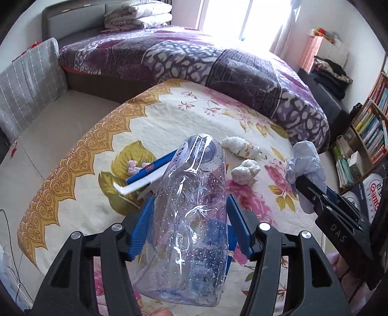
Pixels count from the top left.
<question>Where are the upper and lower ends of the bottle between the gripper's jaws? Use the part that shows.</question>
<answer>[202, 133] and [178, 303]</answer>
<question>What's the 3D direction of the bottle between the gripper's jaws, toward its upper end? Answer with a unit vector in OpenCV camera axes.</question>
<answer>x=0.11, y=-0.71, z=0.69</answer>
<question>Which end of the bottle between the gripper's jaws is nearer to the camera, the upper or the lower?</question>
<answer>Lower.</answer>
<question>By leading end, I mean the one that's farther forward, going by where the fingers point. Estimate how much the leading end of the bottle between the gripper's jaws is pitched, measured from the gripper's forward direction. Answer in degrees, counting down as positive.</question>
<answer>-32</answer>
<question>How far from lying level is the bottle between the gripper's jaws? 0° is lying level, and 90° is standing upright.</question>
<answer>7°.</answer>
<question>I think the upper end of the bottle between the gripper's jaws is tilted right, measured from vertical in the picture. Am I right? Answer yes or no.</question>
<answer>Yes.</answer>
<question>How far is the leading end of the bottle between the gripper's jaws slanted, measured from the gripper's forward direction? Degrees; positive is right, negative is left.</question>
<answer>9</answer>
